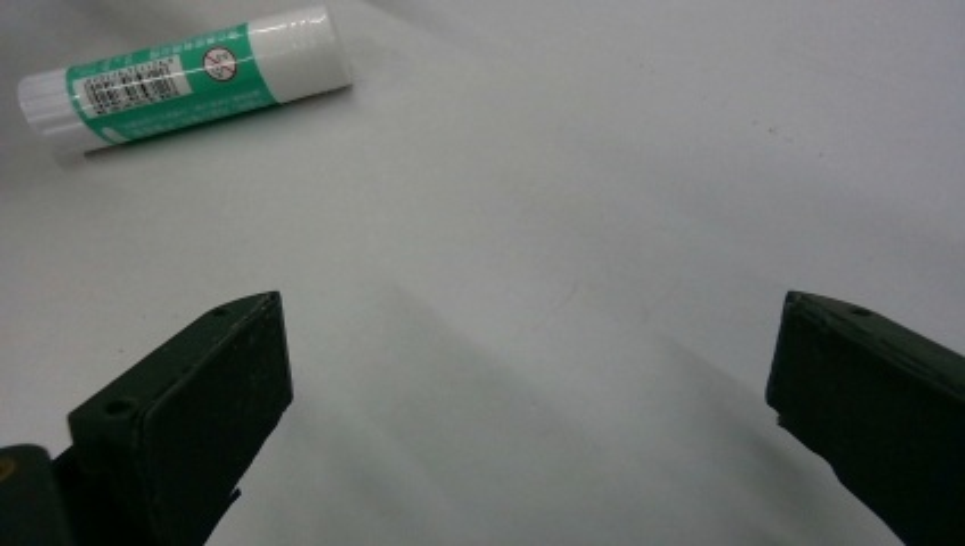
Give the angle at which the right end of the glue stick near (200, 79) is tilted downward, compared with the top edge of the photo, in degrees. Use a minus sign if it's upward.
-14

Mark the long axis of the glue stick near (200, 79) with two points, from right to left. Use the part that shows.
(340, 44) and (28, 121)

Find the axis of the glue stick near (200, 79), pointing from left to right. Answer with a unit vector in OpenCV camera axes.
[0.96, -0.27, 0.06]

